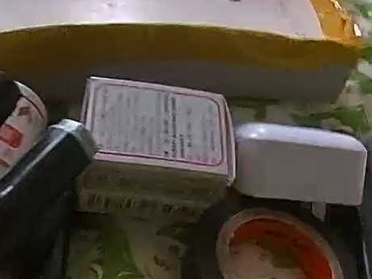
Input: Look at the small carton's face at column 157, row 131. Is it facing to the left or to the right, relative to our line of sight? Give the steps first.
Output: Normal (right, down, forward): (0.24, -0.58, -0.78)
Result: to the right
